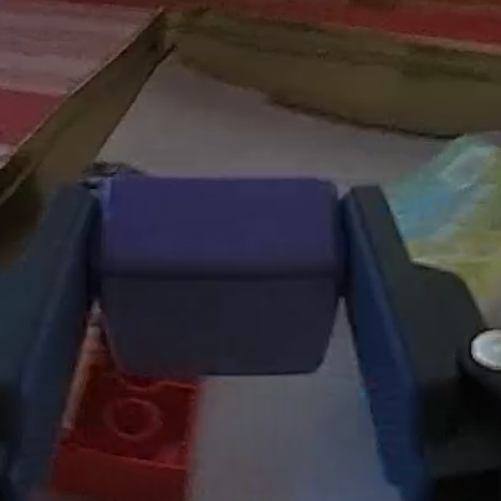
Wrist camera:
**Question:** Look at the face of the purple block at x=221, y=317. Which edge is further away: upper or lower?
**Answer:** lower

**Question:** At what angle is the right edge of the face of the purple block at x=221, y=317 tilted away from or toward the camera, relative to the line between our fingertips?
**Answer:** 1° toward

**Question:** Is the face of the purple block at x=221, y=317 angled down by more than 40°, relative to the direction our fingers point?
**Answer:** nope

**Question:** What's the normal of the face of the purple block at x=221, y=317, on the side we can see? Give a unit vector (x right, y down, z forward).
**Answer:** (0.02, 0.79, -0.61)

